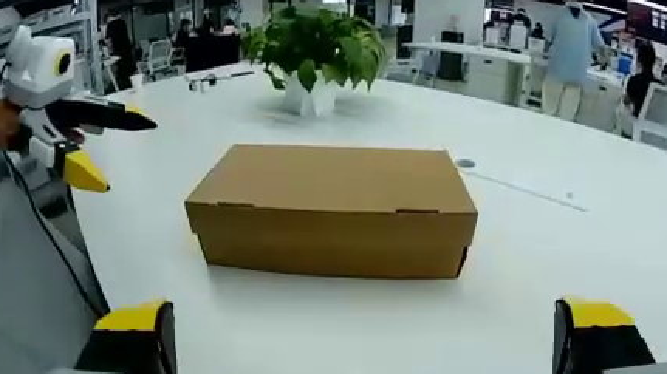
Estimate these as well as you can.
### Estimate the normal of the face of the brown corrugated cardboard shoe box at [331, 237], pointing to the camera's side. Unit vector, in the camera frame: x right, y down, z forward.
x=-0.11, y=0.52, z=-0.85

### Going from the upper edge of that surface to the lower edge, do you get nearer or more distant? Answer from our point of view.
more distant

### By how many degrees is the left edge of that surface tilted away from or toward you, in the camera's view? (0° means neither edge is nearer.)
away from me by 8°

